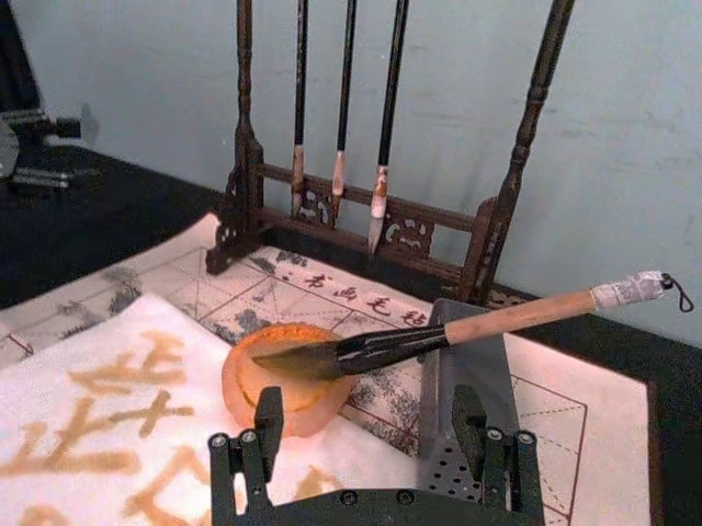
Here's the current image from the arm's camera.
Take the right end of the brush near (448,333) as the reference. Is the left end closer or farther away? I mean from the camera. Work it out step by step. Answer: Ends: left (256,377); right (675,281)
Axis, right to left (right, down, forward): (-0.89, 0.28, 0.36)
Result: Farther away
